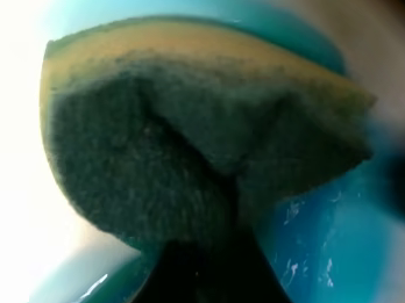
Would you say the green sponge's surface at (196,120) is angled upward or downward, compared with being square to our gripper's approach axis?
upward
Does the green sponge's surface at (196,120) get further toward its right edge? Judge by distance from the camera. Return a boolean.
true
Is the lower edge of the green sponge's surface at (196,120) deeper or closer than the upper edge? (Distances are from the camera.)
deeper
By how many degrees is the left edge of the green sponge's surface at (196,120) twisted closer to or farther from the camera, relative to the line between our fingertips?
13° closer to the camera
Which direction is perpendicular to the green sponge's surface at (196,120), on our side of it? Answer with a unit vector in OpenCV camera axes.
x=0.20, y=0.24, z=-0.95
